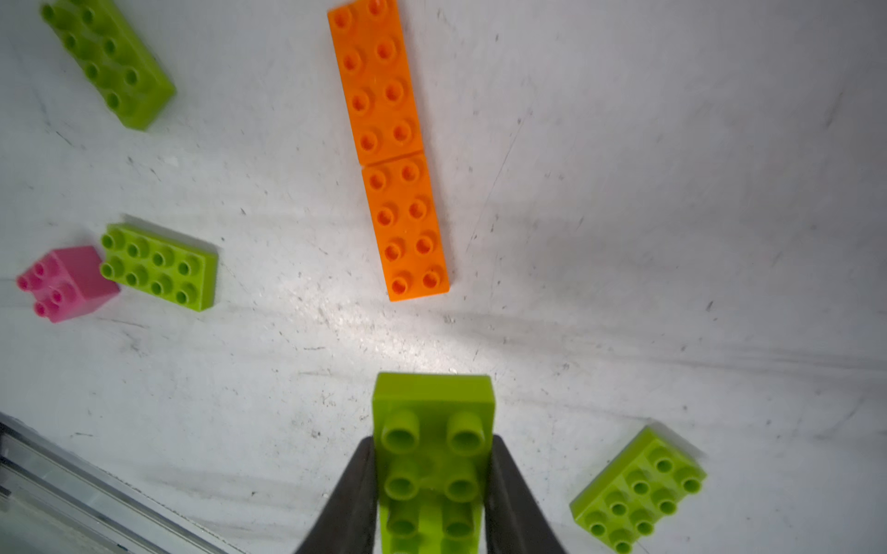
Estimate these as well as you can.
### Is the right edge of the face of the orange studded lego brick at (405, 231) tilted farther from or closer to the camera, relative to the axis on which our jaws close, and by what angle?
5° closer

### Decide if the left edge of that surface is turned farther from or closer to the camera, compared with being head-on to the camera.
Farther

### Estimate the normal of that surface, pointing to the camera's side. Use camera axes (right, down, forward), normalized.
(-0.07, 0.18, -0.98)

